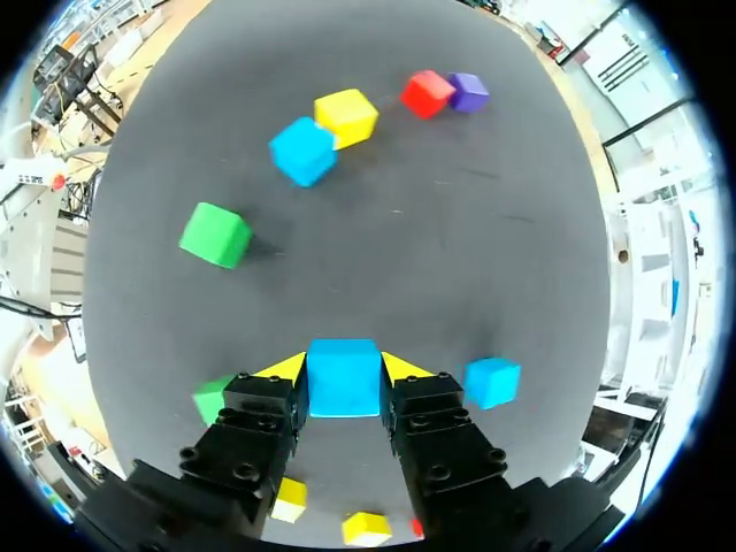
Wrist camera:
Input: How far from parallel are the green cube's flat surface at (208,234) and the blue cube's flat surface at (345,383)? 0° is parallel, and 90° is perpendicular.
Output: 5 degrees.
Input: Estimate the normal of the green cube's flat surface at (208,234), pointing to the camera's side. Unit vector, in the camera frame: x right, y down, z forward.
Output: (0.21, -0.06, -0.98)
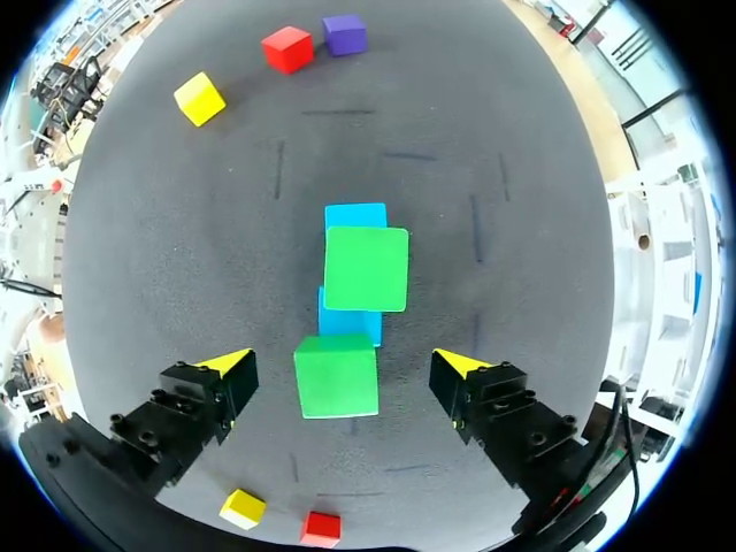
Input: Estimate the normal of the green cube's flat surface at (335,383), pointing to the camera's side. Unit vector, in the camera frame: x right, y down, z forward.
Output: (0.07, -0.02, -1.00)
